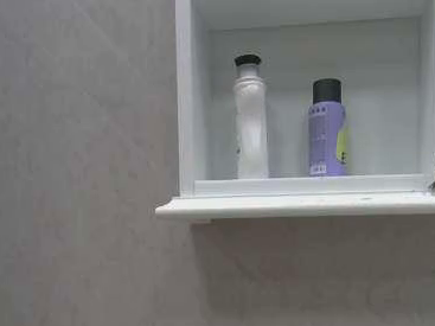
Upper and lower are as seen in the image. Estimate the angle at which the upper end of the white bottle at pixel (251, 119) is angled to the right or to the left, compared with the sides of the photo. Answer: 2° left
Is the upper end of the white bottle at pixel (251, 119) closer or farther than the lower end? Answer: farther
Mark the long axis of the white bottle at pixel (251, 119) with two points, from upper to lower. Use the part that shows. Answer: (249, 55) and (252, 178)
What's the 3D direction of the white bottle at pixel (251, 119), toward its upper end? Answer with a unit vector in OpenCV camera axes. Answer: (-0.02, -0.98, 0.19)
